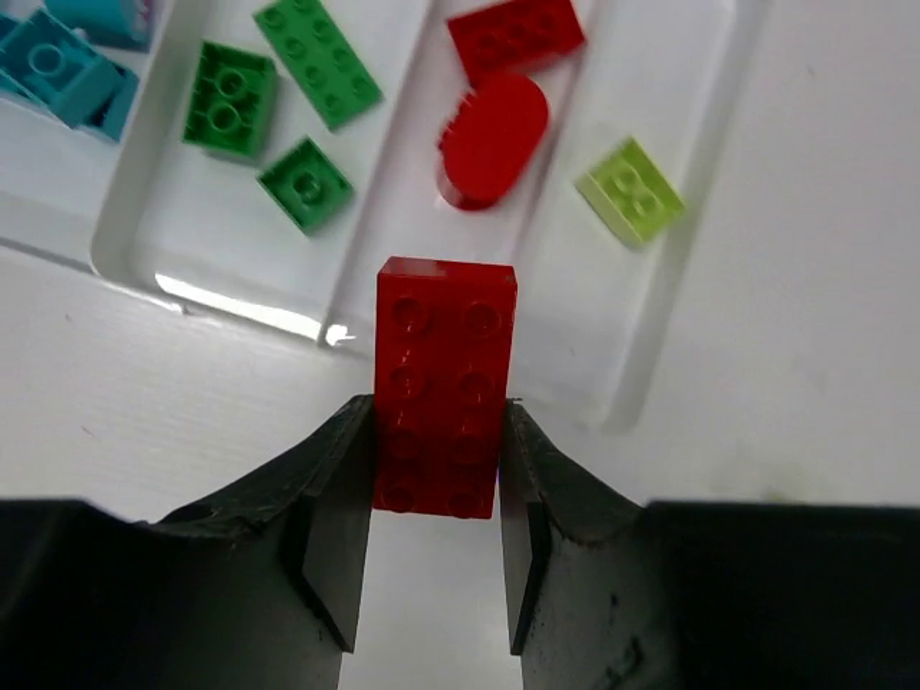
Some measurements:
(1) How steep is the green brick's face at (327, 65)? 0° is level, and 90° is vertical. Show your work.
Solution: Normal (right, down, forward): (0.13, 0.03, -0.99)
Up: (0.14, 0.03, -0.99)
Result: 1°
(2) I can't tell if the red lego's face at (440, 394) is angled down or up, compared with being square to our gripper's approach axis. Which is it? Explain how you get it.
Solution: Normal (right, down, forward): (0.03, 0.33, -0.94)
Fingers: (0.01, -0.77, 0.64)
Result: up
